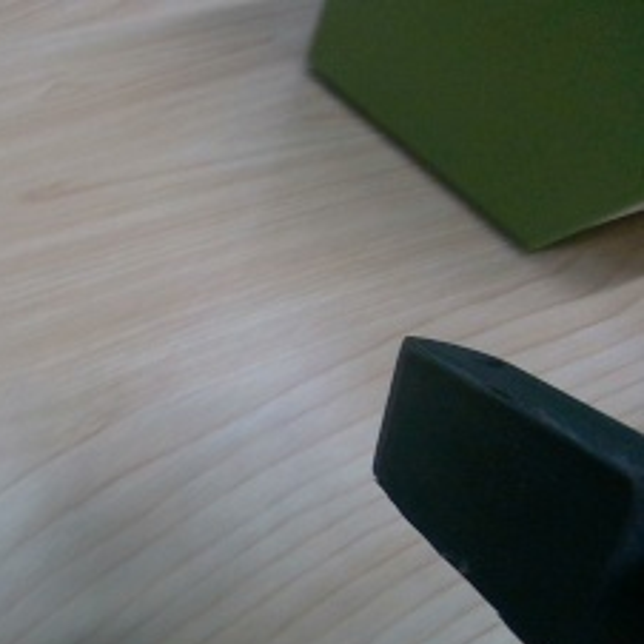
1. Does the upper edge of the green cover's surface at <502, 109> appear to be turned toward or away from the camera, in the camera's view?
toward
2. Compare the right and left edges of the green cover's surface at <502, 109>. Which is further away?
left
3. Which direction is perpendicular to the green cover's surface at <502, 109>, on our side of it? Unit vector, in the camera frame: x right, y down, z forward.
(-0.77, 0.28, -0.57)
